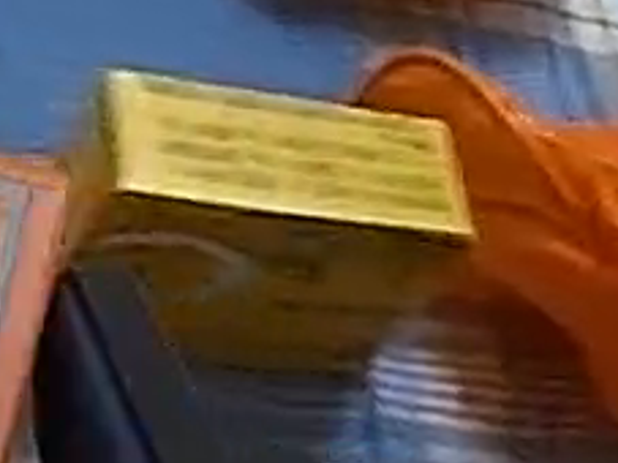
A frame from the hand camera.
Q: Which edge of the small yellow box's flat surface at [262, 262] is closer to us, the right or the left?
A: The left edge.
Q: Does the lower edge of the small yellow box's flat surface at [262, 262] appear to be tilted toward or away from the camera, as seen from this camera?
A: Away from the camera.
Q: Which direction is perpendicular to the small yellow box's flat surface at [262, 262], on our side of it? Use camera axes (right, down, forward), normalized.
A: (0.20, 0.75, -0.63)
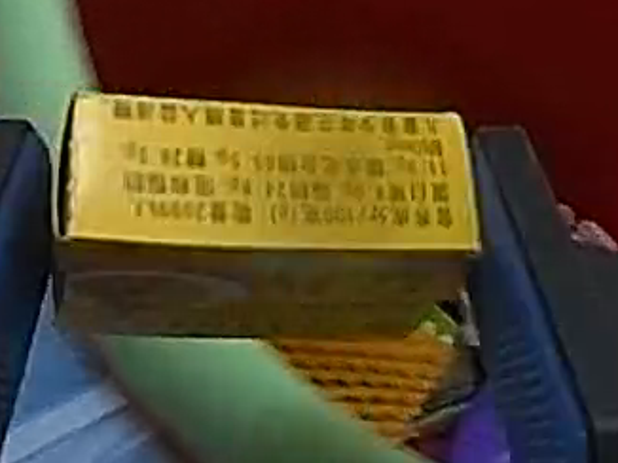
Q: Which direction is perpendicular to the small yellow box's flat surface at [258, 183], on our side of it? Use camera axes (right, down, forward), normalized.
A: (0.21, -0.38, -0.90)
